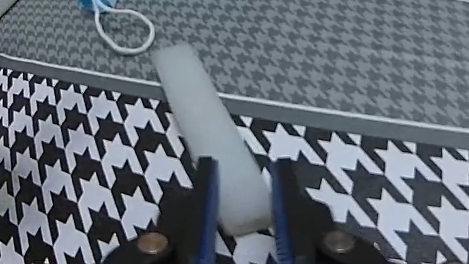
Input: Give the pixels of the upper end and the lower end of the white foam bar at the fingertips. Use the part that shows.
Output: (167, 46) and (266, 228)
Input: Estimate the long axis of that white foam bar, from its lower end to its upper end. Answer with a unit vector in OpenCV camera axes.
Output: [-0.41, -0.70, 0.58]
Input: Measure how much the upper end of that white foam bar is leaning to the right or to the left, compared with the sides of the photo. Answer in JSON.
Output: {"direction": "left", "degrees": 28}
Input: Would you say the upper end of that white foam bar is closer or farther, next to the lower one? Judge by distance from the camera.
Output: farther
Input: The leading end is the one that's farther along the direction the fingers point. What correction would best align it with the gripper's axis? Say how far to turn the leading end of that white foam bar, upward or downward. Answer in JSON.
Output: {"turn": "down", "degrees": 27}
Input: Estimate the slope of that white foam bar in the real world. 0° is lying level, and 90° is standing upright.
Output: 1 deg
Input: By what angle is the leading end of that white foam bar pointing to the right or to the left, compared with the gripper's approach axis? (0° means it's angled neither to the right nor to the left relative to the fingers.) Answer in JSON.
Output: {"direction": "left", "degrees": 28}
